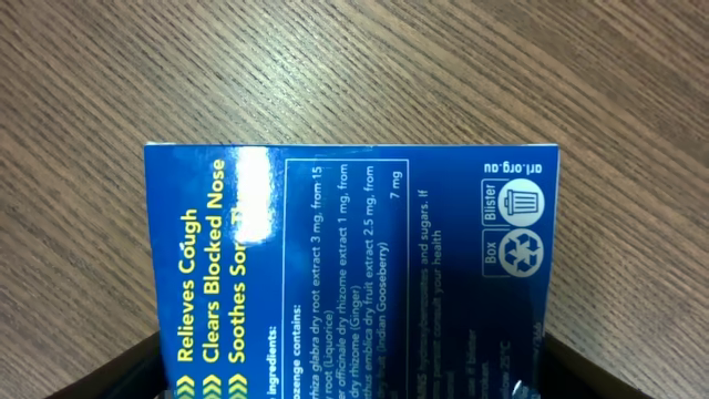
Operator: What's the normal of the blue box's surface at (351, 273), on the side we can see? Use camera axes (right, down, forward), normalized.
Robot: (0.00, 0.00, -1.00)
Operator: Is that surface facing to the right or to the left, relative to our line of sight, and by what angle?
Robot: 0°
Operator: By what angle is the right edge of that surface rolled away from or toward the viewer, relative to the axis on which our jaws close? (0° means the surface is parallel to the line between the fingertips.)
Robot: 0°
